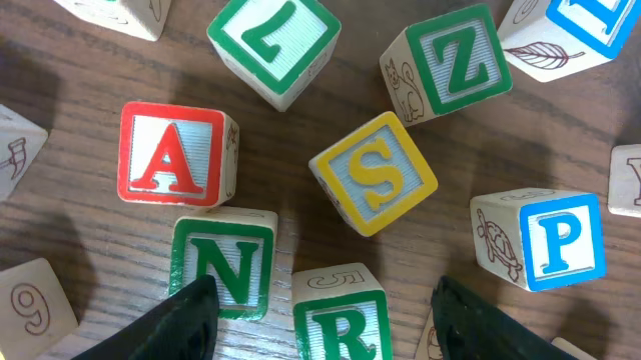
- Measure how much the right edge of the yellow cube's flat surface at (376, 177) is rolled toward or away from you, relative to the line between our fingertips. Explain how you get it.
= Normal (right, down, forward): x=0.10, y=0.02, z=-0.99
Line between the fingertips: x=1.00, y=0.01, z=-0.01
Result: Away by 6°.
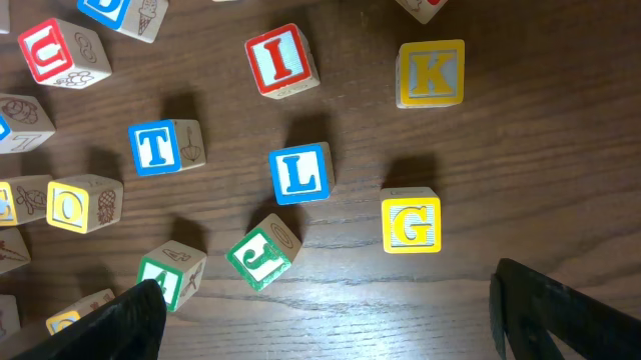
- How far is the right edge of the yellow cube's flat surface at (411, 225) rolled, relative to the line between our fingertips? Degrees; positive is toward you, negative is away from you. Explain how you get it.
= Normal (right, down, forward): x=-0.17, y=0.18, z=-0.97
Line between the fingertips: x=1.00, y=0.01, z=0.00
Result: 10
